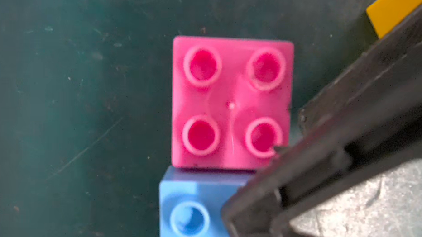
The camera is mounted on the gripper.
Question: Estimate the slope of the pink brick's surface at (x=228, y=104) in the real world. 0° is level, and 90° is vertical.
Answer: 3 degrees

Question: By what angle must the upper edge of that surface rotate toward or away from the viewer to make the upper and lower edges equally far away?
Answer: Turn it toward the viewer by 5 degrees

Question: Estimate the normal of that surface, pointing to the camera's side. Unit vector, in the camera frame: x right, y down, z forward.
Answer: x=-0.01, y=-0.05, z=-1.00

